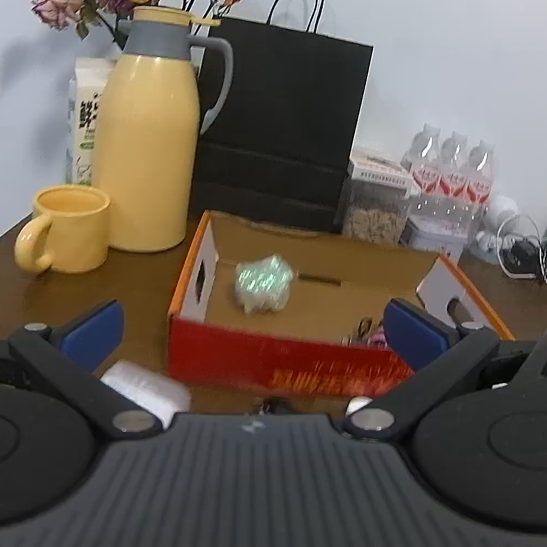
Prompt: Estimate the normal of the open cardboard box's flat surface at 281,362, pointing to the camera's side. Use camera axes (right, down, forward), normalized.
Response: [0.01, 0.53, -0.85]

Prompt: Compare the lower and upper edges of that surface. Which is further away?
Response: Lower

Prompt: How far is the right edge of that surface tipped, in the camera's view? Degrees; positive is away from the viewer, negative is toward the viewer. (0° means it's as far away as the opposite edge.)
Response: 2

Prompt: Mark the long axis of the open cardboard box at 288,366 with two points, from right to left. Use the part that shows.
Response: 412,375 and 165,347

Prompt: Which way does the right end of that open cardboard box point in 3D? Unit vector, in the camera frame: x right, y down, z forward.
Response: [0.98, 0.15, 0.11]

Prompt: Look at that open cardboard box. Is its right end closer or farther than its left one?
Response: Farther

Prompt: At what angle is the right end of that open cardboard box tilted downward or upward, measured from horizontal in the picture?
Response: Down by 6 deg

